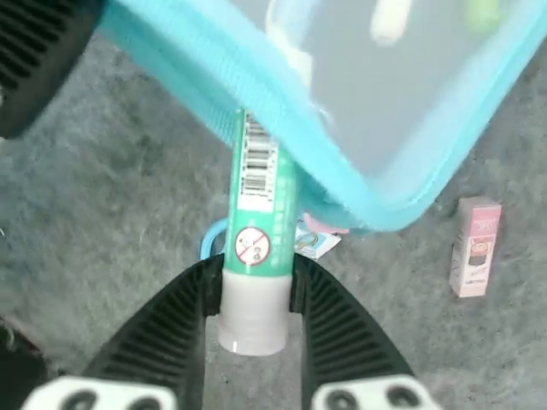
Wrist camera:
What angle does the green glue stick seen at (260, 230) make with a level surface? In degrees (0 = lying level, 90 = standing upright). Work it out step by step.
Ends: lower (256, 355); upper (264, 110)
Axis, upper to lower (right, down, forward): [-0.03, 1.00, -0.01]
Up: [0.00, 0.35, -0.94]
Result: 21 deg
